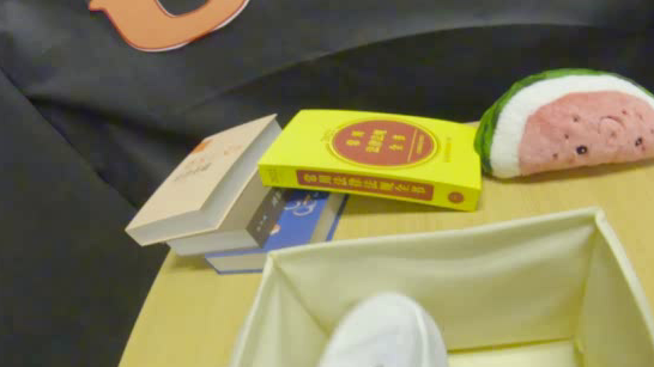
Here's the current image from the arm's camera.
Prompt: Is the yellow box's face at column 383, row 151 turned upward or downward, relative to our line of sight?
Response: up

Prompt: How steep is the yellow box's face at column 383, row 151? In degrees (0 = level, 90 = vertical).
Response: 24°

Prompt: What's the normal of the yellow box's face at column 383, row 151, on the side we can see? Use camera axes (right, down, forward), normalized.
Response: x=-0.07, y=-0.76, z=-0.64

